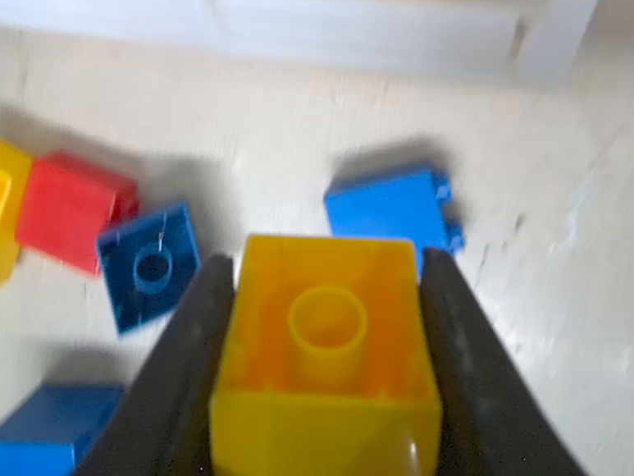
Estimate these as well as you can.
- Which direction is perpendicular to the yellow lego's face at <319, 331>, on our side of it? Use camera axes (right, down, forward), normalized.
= x=0.10, y=-0.65, z=-0.75
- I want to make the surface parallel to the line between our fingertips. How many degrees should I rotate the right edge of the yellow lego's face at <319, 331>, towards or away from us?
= Turn it 7 degrees towards us.
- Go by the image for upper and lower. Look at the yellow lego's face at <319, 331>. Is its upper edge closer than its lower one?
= Nope.
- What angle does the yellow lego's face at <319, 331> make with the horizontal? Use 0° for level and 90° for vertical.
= 65 degrees.
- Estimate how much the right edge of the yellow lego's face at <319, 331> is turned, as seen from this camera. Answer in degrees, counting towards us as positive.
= -7
